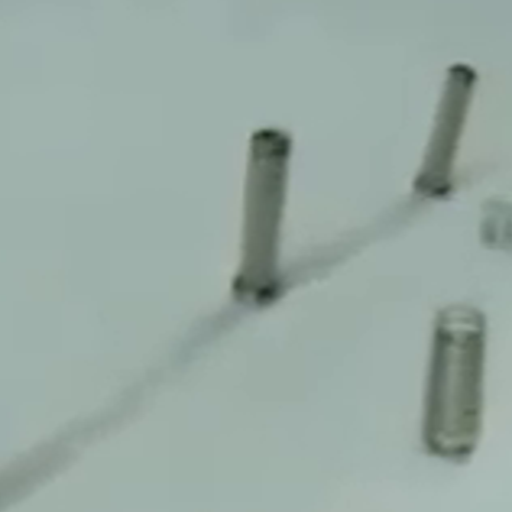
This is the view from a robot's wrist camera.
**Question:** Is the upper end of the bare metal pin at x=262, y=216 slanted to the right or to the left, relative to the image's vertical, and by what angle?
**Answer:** Right by 5°

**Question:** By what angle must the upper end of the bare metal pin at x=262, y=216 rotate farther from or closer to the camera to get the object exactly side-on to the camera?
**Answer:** Turn it farther from the camera by 34°

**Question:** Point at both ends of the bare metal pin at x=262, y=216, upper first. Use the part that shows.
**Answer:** x=271, y=130 and x=255, y=302

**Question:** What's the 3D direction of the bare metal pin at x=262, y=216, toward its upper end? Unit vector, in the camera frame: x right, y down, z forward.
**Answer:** [0.06, -0.80, -0.60]

